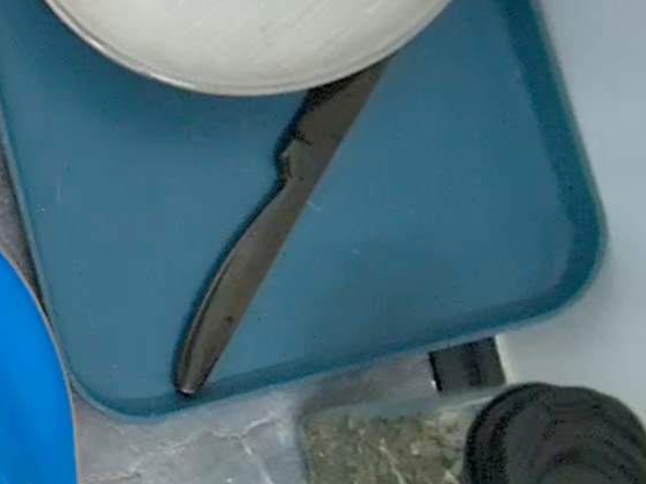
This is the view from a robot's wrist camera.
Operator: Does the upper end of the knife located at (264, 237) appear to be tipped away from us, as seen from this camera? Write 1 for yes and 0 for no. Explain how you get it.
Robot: Ends: upper (363, 55); lower (179, 393)
Axis, lower to upper (right, down, forward): x=0.38, y=-0.83, z=0.41
Result: 1
